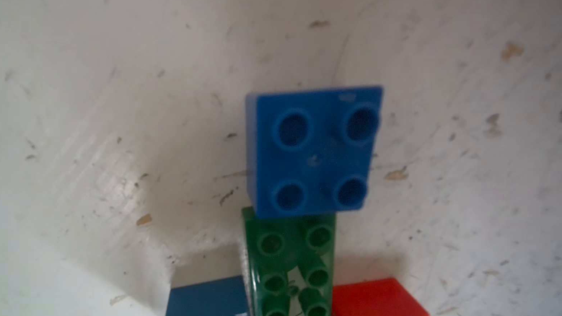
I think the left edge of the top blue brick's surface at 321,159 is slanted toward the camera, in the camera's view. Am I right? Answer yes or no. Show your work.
Normal (right, down, forward): (0.22, 0.22, -0.95)
Result: Yes
